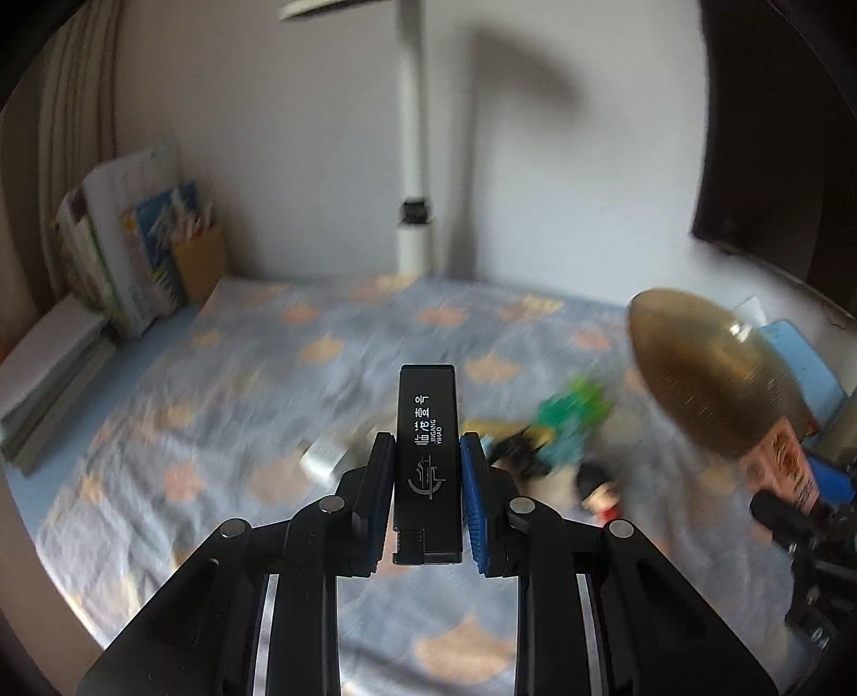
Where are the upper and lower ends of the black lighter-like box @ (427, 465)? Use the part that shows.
(429, 365) and (425, 565)
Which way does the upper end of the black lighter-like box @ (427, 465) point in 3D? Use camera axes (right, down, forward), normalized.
x=0.01, y=-0.76, z=0.65
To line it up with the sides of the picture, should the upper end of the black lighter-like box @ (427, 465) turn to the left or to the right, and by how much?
Turn it 1 degree to the left
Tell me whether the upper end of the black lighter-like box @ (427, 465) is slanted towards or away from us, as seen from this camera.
Away from us
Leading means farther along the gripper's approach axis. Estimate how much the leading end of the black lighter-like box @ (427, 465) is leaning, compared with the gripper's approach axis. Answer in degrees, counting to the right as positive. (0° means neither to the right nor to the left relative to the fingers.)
2
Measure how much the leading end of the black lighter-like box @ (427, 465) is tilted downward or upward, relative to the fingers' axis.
36 degrees upward
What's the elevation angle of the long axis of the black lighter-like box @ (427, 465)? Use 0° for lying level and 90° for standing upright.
11 degrees
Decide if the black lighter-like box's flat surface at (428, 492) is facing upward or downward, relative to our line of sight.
Upward
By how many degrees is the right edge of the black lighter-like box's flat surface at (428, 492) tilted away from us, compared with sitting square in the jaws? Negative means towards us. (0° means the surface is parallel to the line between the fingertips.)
-2
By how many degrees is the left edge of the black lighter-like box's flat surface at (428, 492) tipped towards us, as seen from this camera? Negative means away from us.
0
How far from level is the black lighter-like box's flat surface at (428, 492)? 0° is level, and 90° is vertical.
11 degrees
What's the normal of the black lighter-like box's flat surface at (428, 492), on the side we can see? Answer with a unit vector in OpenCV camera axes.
x=0.00, y=-0.65, z=-0.76
